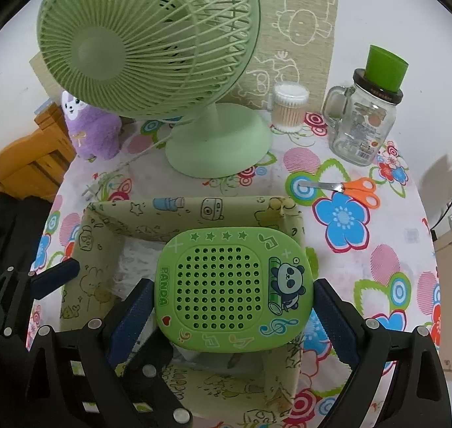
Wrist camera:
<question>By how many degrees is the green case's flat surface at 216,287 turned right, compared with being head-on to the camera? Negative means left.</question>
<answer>-6</answer>
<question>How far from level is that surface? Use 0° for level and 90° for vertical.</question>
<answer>4 degrees</answer>
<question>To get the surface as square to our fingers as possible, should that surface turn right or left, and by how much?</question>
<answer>turn it 2 degrees right</answer>
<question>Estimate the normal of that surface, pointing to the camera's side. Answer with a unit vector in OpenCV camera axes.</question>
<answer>[-0.05, -0.44, -0.90]</answer>
